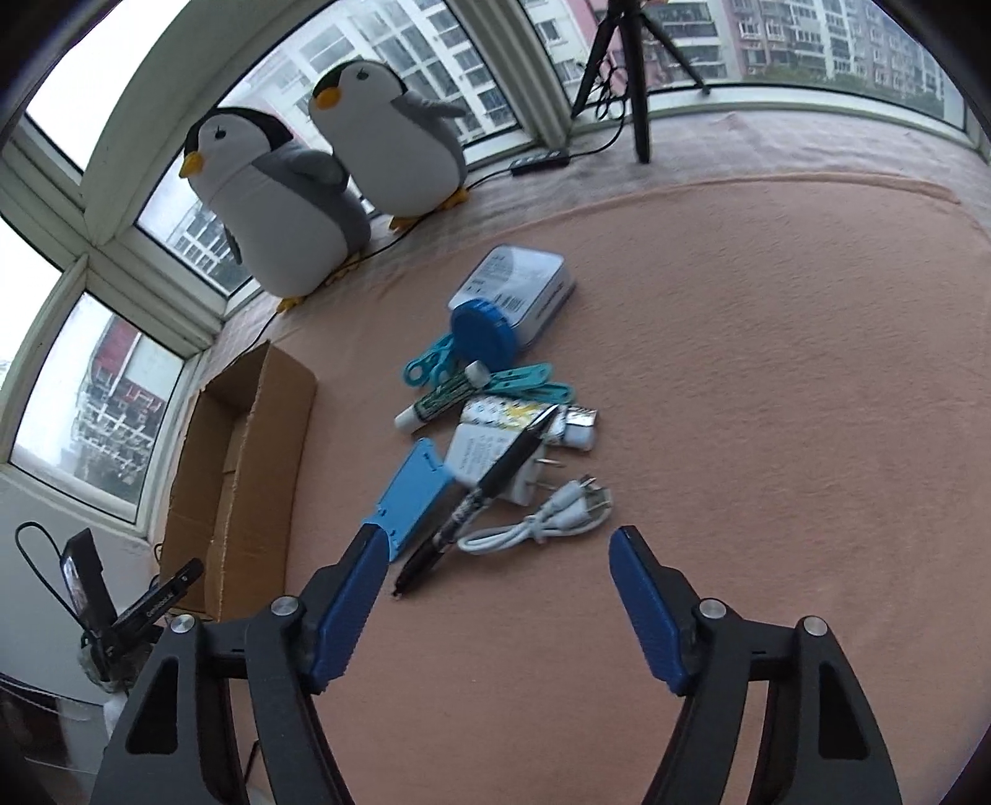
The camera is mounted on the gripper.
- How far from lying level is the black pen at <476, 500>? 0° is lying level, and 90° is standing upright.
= 14 degrees
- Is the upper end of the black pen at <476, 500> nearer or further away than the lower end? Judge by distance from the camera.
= Nearer
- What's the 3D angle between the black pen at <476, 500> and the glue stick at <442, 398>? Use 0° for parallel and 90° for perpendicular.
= 20 degrees
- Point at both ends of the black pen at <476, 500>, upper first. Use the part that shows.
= <561, 404> and <391, 594>
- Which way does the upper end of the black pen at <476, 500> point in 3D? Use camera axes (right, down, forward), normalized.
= (0.62, -0.76, -0.20)
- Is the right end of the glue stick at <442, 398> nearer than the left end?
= Yes
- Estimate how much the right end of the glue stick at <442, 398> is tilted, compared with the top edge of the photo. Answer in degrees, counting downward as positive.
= -34
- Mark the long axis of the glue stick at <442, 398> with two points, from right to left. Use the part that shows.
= <487, 369> and <397, 429>
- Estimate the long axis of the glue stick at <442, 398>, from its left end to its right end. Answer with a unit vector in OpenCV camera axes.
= (0.81, -0.49, -0.33)
